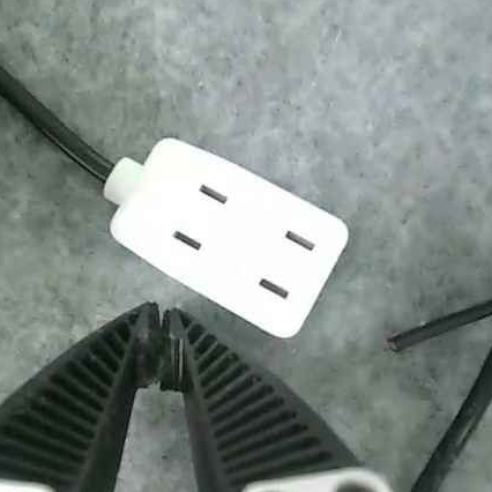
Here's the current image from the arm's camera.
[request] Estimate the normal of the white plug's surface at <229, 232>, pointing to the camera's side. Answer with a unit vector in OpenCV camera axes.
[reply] x=0.06, y=0.00, z=-1.00
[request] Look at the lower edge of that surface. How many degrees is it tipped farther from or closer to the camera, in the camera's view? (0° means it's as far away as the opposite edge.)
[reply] closer by 2°
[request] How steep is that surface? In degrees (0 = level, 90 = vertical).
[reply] 10°
